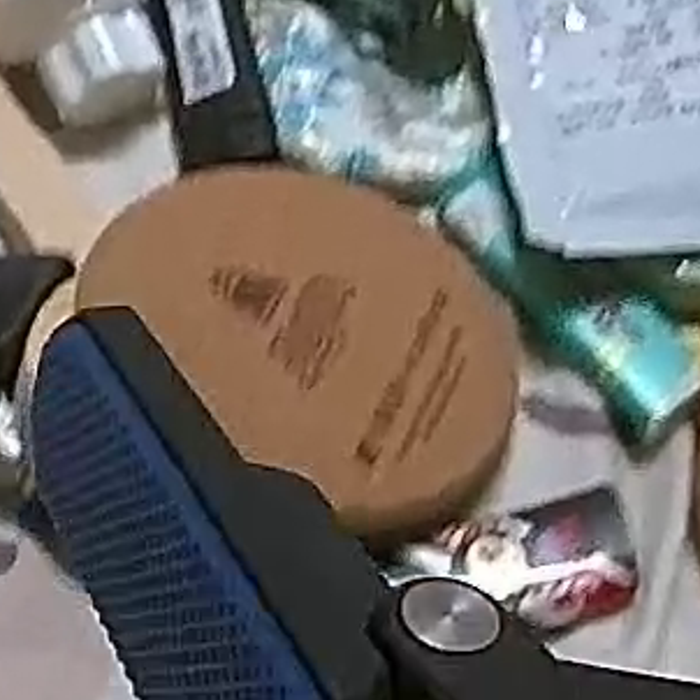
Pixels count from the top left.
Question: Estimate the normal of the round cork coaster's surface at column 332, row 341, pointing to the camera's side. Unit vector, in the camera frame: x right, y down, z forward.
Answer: x=0.31, y=-0.66, z=-0.68

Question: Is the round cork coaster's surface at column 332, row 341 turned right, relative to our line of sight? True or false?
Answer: true

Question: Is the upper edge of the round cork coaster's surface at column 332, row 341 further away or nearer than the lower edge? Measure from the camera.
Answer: further away

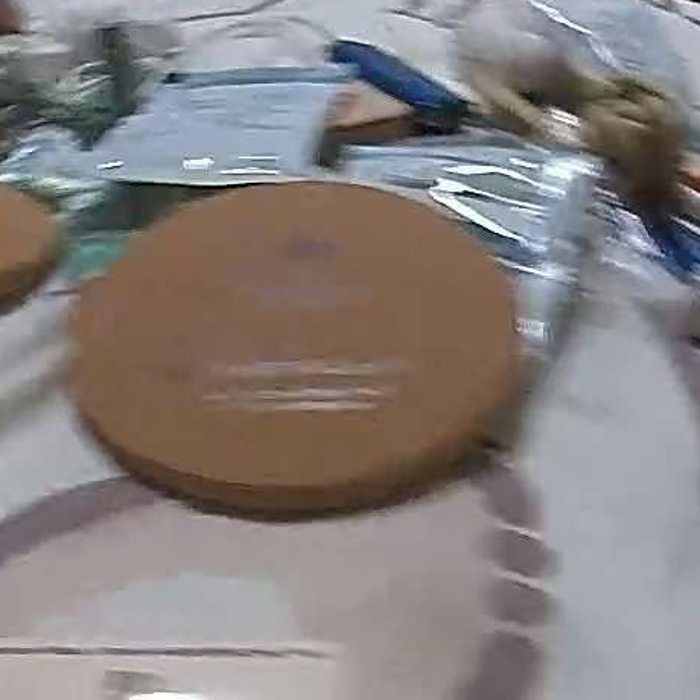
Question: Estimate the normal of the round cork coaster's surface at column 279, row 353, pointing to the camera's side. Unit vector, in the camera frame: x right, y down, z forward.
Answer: x=-0.07, y=-0.71, z=-0.70

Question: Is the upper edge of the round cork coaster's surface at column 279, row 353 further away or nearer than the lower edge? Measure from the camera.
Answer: further away

